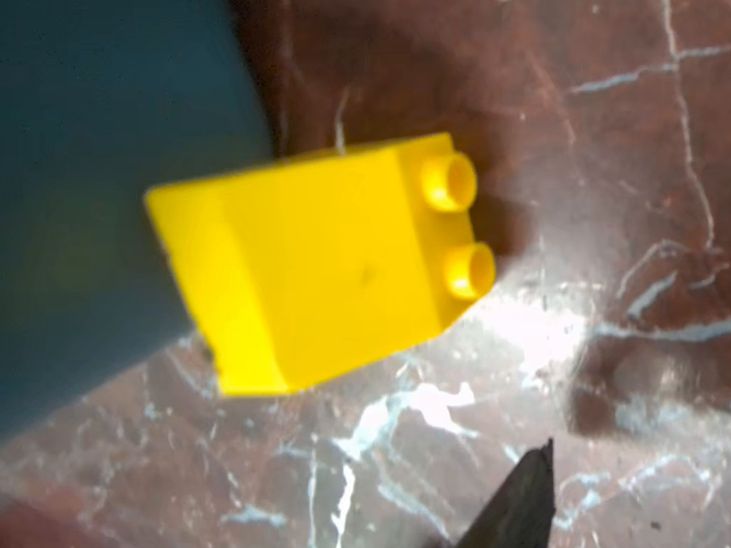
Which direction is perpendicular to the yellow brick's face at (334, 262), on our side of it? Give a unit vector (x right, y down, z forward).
[0.02, 0.20, -0.98]
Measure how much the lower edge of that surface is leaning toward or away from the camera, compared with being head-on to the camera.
away by 10°
